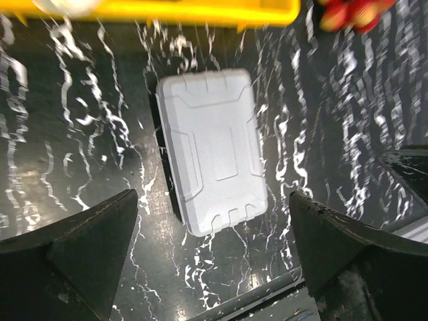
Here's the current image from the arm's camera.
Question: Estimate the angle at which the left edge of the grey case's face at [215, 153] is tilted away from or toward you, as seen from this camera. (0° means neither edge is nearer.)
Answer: 25 degrees toward

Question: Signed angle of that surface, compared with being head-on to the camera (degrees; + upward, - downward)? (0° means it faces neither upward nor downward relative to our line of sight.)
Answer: -5

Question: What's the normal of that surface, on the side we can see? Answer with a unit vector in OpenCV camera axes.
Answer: [0.41, 0.10, -0.90]

